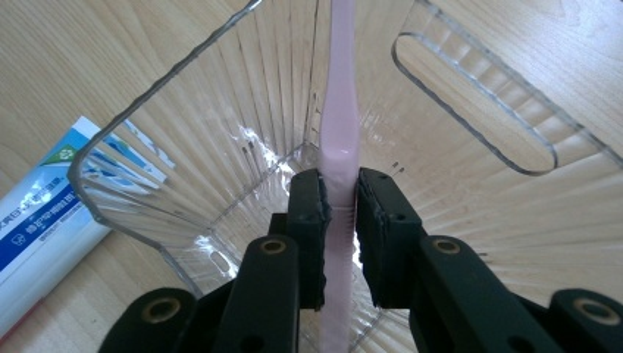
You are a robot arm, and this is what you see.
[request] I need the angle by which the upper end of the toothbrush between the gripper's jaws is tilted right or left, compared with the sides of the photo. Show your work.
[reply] Ends: upper (341,0); lower (338,352)
Result: 1° right
